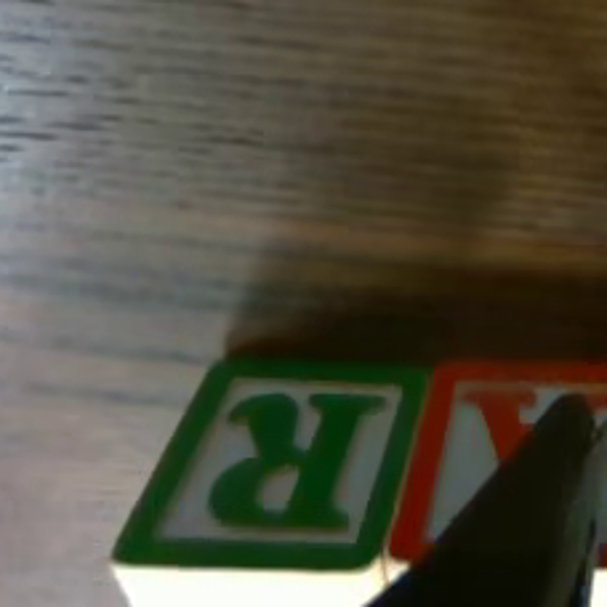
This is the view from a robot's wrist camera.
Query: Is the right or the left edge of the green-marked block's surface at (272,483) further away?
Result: Left
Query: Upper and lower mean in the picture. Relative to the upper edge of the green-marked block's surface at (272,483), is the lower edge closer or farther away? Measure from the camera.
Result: Closer
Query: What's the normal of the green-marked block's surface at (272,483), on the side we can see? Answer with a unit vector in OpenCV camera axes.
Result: [-0.23, -0.67, -0.70]
